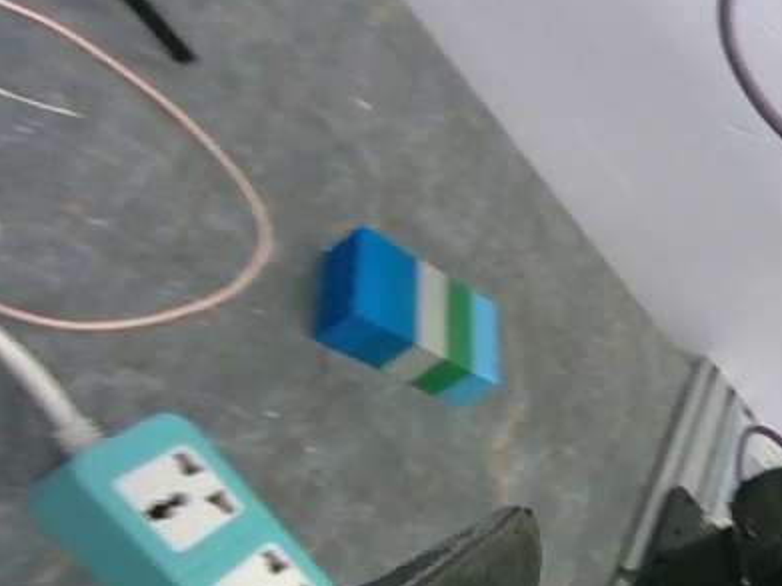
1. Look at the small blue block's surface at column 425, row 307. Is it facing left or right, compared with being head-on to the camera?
right
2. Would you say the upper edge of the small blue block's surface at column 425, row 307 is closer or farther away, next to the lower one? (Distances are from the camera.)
farther away
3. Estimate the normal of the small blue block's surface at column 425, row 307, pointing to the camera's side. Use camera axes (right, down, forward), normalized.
x=0.62, y=-0.50, z=-0.61
